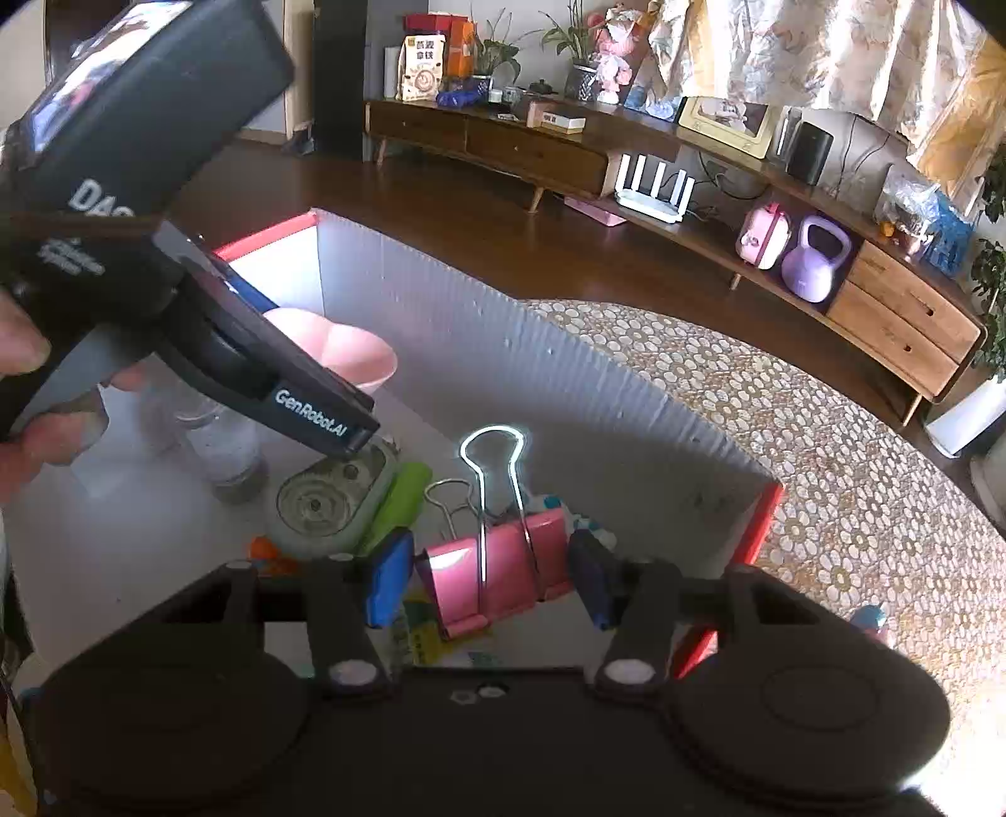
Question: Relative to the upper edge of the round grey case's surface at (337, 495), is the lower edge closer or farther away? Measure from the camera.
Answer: closer

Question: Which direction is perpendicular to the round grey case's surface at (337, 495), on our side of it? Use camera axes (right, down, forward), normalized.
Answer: x=0.31, y=-0.72, z=-0.62

